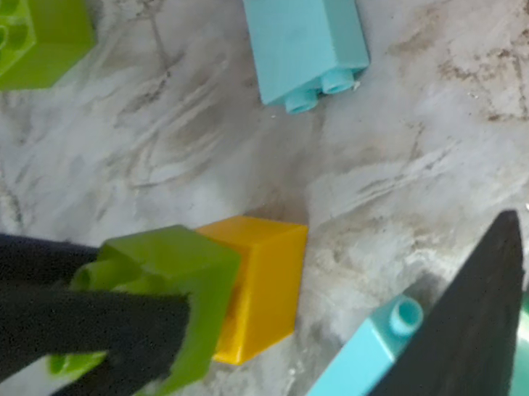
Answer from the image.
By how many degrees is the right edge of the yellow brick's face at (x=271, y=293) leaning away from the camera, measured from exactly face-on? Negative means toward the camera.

43

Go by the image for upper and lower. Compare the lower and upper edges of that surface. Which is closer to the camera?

the upper edge

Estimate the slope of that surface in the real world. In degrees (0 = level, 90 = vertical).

89°

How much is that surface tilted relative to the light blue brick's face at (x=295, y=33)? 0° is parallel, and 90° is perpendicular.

89°

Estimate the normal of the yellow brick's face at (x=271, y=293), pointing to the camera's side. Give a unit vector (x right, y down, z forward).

[0.63, 0.17, -0.75]

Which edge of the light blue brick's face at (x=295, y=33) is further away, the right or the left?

the left edge

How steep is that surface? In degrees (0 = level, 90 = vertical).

0°

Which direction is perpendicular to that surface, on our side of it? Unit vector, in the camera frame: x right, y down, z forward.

[-0.76, 0.13, -0.64]

